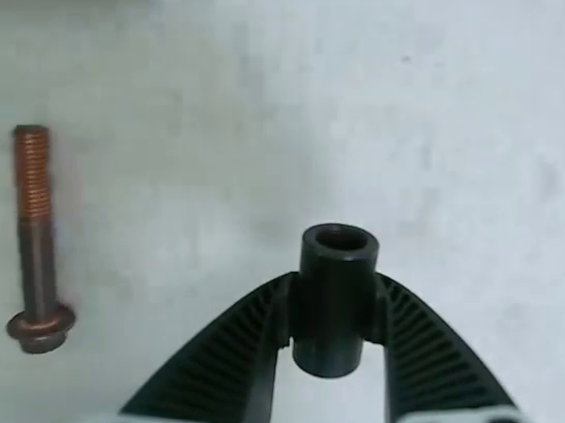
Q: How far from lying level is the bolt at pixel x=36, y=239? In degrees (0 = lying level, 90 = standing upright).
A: 4°
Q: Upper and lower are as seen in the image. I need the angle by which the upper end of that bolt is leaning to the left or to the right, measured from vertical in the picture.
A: to the left by 3°
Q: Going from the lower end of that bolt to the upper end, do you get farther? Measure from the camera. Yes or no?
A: no
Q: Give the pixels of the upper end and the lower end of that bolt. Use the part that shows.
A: x=31, y=126 and x=43, y=353
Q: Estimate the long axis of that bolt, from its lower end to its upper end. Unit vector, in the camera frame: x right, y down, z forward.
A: x=0.13, y=-0.93, z=-0.34
